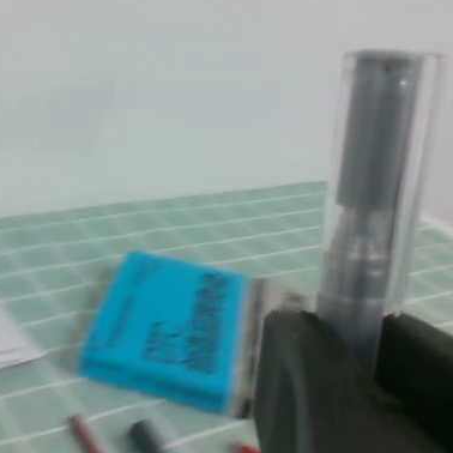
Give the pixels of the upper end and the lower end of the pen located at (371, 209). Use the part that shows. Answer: (399, 51) and (345, 362)
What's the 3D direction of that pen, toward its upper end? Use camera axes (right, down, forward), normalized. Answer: [0.11, -0.95, -0.30]
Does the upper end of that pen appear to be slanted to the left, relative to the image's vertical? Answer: No
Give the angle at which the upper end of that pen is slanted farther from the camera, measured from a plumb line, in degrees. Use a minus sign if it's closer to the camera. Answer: 3
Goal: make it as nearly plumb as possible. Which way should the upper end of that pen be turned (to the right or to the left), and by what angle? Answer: Turn it 8° to the right
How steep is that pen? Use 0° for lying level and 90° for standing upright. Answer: 81°
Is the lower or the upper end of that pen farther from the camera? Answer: The lower end
